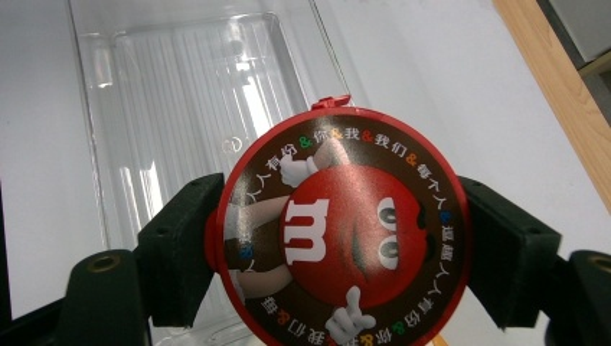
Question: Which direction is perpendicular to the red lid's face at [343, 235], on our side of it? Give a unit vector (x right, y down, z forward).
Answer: x=0.04, y=-0.04, z=-1.00

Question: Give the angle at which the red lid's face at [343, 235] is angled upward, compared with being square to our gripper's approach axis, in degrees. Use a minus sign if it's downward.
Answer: 20

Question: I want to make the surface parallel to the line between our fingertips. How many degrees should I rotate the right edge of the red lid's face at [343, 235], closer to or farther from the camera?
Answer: turn it closer to the camera by 2°

